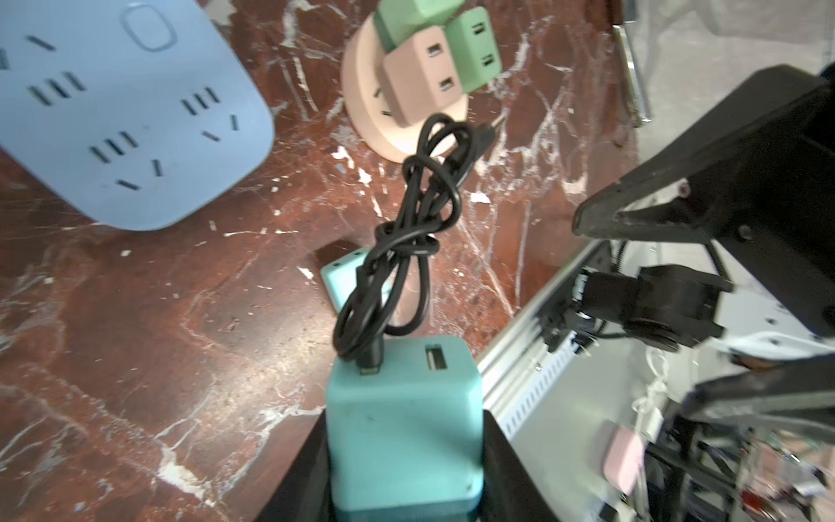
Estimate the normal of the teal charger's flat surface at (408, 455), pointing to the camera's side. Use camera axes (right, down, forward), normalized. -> (0.07, 0.16, -0.98)
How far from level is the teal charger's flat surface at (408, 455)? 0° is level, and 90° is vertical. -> 31°
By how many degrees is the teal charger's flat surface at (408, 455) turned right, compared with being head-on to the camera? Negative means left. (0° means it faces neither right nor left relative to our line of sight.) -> 3
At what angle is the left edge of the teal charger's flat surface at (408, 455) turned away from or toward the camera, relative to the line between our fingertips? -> 3° toward
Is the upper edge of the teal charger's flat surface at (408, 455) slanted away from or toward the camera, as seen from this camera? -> toward
